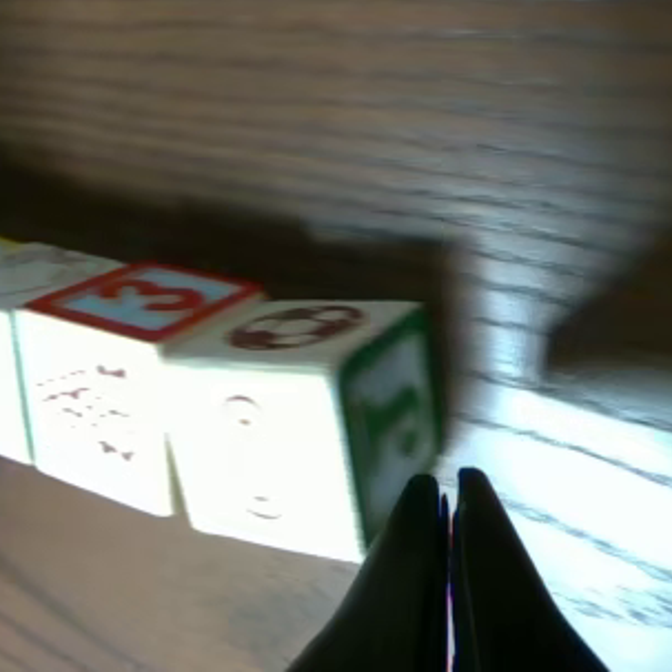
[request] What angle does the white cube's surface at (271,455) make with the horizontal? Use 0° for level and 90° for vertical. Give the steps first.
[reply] Normal (right, down, forward): x=-0.47, y=0.35, z=-0.81
Up: x=-0.50, y=0.35, z=-0.79
Result: 2°
